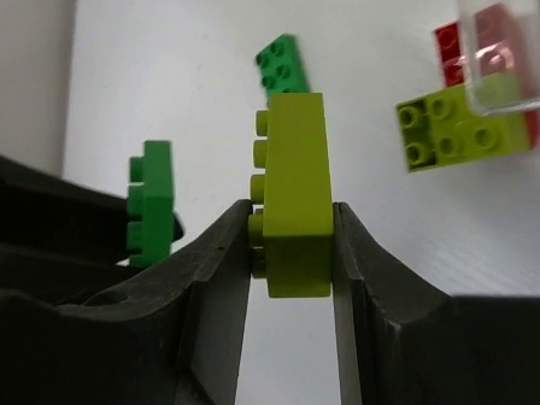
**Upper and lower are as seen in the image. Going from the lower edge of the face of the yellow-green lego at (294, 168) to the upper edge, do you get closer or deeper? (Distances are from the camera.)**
deeper

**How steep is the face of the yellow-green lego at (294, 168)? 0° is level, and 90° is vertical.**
65 deg

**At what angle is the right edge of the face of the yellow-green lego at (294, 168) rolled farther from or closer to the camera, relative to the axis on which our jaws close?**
farther from the camera by 3 deg

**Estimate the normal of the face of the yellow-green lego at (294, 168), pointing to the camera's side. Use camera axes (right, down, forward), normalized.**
x=-0.02, y=-0.64, z=-0.77

